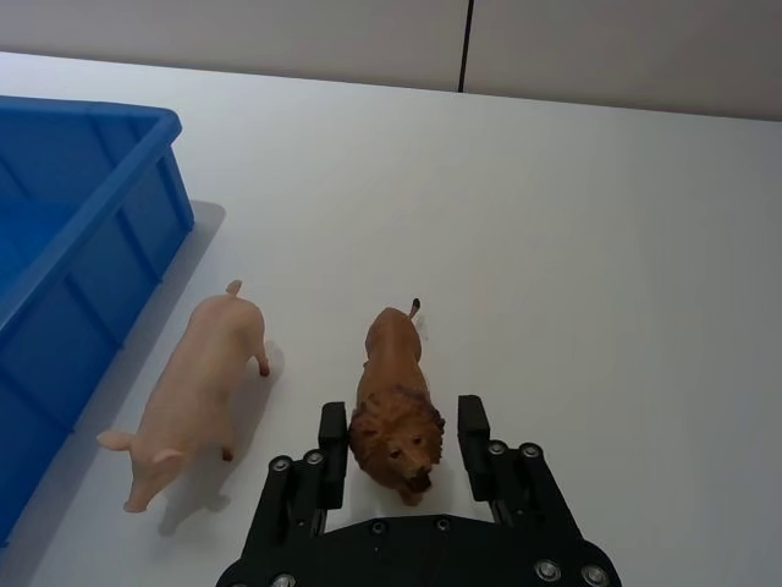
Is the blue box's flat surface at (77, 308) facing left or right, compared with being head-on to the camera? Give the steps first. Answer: Normal (right, down, forward): [0.99, 0.14, 0.01]
Result: right
